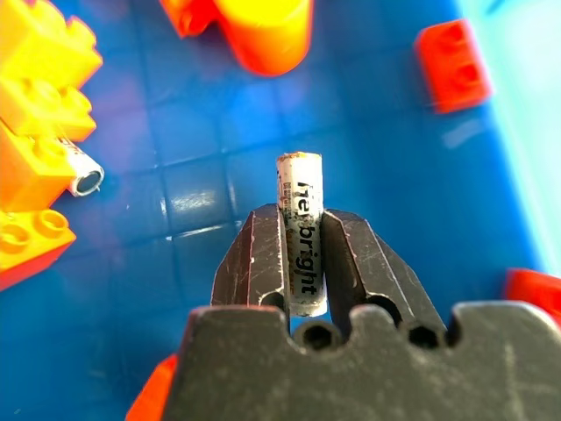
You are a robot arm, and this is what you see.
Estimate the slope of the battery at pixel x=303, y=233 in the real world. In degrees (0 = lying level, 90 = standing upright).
12°
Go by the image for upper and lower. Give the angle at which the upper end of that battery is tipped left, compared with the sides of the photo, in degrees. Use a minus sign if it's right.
4
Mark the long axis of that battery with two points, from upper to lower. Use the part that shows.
x=297, y=152 and x=308, y=316
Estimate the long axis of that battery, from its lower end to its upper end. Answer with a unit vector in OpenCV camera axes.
[-0.07, -1.00, -0.01]
